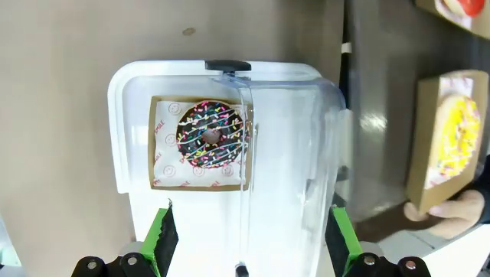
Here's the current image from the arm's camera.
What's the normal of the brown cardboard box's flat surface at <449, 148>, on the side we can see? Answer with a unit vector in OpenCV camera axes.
x=0.25, y=0.31, z=-0.92

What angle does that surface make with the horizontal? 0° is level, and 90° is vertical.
2°.

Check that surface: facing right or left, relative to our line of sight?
Right.

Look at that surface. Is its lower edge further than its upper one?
Yes.

